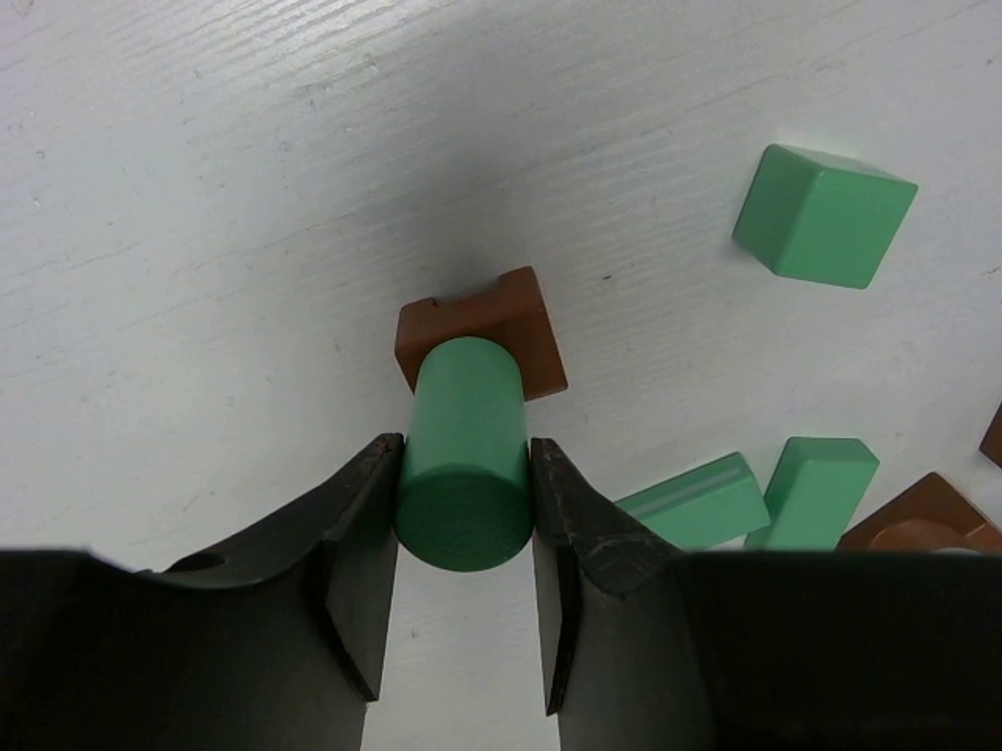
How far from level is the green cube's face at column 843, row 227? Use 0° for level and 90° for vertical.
1°
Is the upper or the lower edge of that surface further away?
the lower edge
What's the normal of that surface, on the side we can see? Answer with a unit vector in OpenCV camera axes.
(0.05, 0.51, -0.86)
